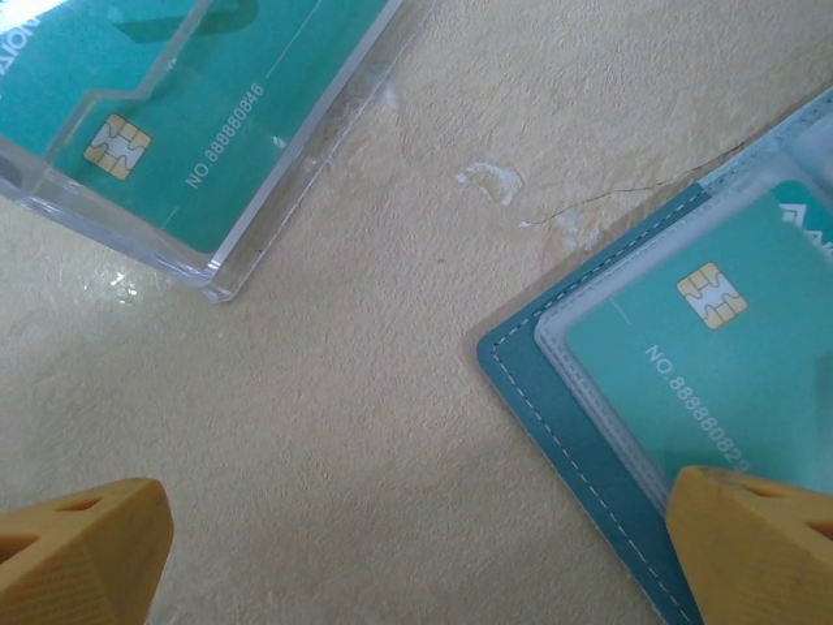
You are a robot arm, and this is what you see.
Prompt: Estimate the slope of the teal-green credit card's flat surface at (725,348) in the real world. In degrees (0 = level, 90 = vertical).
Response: 3°

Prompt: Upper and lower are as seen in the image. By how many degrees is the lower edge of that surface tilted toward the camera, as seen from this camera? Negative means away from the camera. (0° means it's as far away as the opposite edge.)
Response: 5

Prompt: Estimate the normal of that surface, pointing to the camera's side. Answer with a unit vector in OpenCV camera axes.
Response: x=-0.24, y=-0.15, z=-0.96

